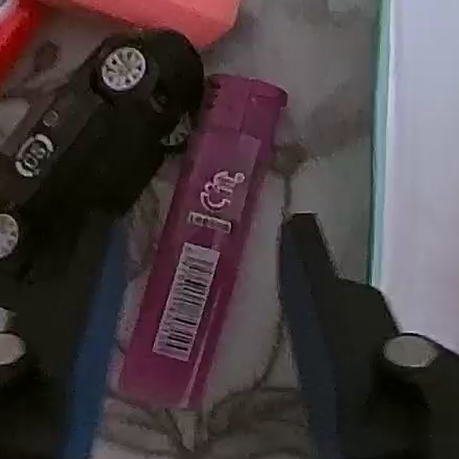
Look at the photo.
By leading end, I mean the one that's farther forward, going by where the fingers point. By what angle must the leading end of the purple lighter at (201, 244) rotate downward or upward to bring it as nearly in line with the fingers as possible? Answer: turn it 57° downward
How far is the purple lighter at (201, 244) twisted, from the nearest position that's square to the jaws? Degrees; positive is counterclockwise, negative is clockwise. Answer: -17
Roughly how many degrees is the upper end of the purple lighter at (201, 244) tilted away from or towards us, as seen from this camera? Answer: 3° away from us
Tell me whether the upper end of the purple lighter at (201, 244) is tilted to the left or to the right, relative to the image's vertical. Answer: to the right
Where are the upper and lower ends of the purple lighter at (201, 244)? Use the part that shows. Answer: (245, 75) and (155, 410)
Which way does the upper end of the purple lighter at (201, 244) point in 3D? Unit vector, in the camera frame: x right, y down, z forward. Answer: [0.25, -0.97, 0.07]
